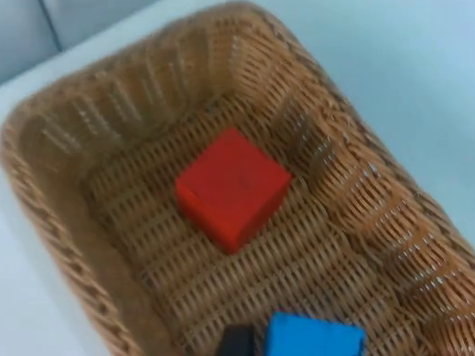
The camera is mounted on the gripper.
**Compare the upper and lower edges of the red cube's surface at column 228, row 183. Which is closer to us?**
The lower edge.

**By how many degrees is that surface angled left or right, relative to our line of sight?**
Right by 1 degree.

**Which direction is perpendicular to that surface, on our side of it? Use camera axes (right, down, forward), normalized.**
[0.03, -0.37, -0.93]

